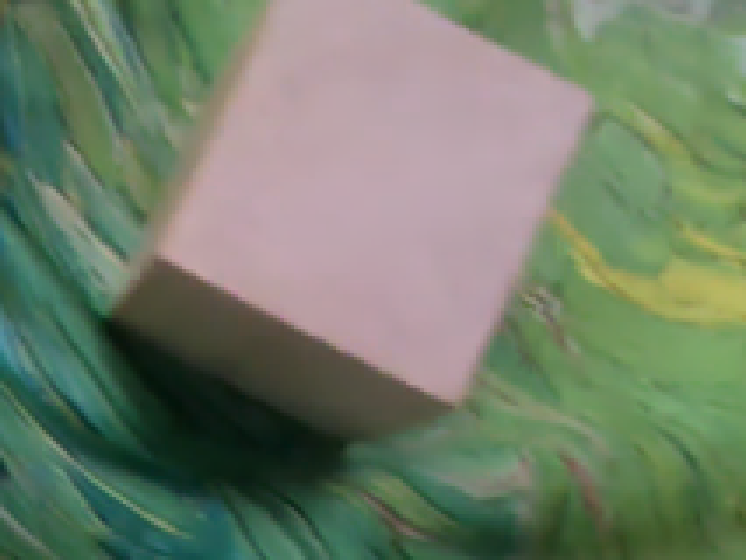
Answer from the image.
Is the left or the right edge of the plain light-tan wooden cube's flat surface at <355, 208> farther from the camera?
the right edge
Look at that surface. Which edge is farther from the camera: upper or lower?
the upper edge
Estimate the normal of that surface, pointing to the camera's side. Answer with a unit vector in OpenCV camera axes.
[0.32, -0.19, -0.93]
